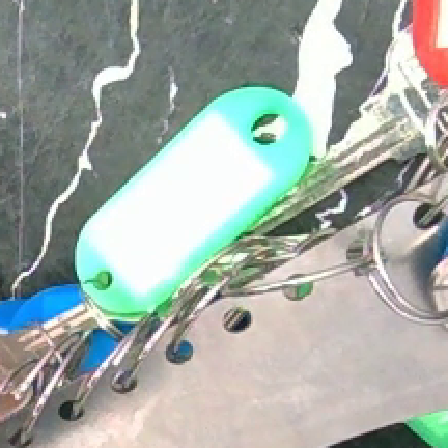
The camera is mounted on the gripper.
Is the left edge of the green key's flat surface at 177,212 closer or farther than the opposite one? farther
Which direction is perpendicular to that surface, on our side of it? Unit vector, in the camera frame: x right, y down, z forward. [-0.17, -0.10, -0.98]
